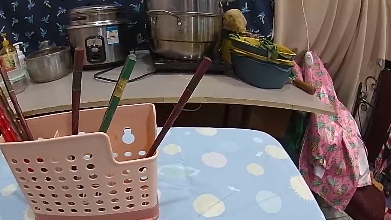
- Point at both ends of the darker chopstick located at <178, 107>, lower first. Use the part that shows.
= <148, 157> and <209, 58>
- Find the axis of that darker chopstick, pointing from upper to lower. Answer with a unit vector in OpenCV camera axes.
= [-0.53, 0.81, 0.23]
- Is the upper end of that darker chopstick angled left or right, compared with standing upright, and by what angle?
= right by 29°
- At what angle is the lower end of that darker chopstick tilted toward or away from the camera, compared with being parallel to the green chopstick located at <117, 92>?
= toward the camera by 5°
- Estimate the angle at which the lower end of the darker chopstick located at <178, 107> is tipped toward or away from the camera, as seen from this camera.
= away from the camera by 16°
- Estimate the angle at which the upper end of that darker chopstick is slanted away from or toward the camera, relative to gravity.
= away from the camera by 7°
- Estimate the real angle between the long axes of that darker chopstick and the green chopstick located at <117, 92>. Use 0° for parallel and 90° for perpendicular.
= 5°
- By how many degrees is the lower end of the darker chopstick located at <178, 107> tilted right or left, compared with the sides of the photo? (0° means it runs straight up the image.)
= left by 32°
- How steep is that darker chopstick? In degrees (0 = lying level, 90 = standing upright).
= 60°
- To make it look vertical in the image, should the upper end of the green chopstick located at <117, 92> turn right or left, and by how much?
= turn it left by 22°
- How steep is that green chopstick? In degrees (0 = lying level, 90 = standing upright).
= 63°
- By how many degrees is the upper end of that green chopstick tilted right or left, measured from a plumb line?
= right by 26°
